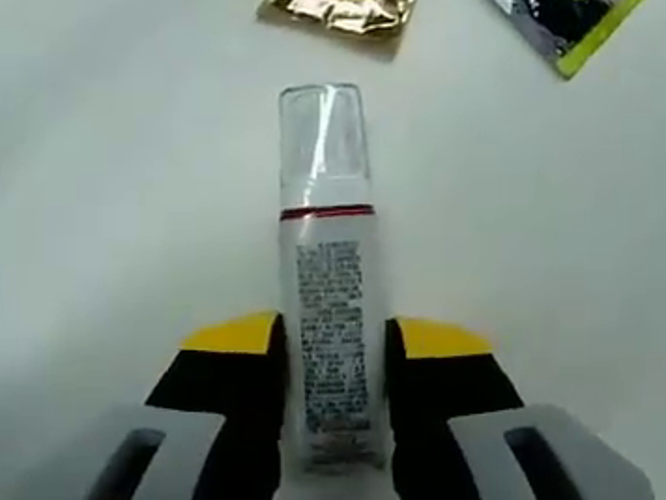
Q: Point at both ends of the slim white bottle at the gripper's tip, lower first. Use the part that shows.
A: (342, 471) and (318, 85)
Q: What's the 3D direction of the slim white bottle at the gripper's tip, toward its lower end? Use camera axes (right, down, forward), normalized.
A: x=0.06, y=0.99, z=-0.15
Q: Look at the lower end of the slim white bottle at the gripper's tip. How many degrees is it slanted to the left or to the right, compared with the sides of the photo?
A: right by 4°
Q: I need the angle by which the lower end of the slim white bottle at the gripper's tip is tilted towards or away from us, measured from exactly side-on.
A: towards by 6°
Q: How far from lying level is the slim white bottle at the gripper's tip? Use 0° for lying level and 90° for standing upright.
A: 4°
